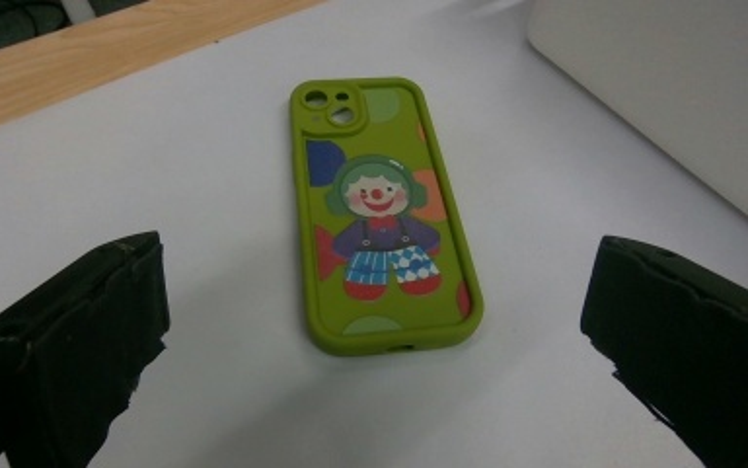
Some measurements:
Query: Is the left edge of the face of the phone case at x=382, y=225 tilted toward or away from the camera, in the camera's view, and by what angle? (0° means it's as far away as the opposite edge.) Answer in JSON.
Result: {"direction": "toward", "degrees": 9}
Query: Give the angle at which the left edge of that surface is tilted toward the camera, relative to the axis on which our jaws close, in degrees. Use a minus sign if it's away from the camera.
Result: 2
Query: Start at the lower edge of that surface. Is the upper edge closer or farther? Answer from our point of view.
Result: farther
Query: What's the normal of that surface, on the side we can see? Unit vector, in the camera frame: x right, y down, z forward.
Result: (0.12, -0.48, -0.87)
